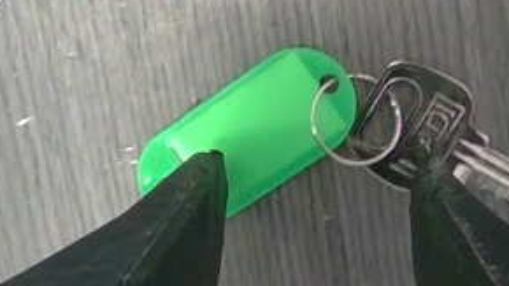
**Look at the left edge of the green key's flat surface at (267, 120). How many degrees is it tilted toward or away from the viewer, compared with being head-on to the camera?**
away from the viewer by 7 degrees

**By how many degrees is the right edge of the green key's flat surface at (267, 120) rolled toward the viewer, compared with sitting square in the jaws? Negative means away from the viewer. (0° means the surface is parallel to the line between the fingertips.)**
2

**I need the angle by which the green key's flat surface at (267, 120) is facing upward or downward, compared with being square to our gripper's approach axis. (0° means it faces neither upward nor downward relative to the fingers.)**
upward by 45 degrees

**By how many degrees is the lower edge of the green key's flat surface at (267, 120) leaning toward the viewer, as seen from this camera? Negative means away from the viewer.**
-8

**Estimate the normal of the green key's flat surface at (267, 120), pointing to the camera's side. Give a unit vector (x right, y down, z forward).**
(-0.14, 0.16, -0.98)

